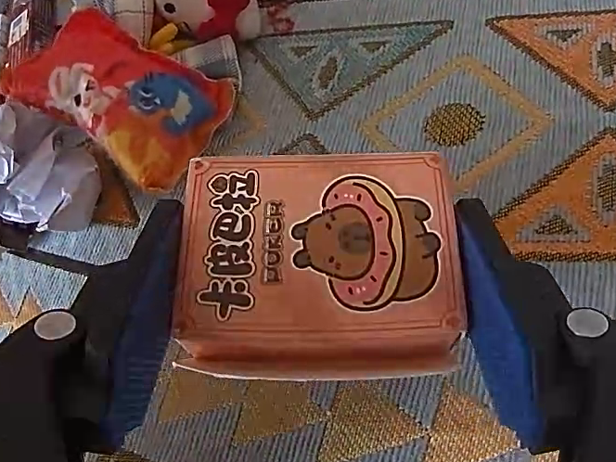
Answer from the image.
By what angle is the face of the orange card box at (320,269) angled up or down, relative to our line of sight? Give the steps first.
Normal (right, down, forward): (-0.10, -0.27, -0.96)
Result: Up by 12°.
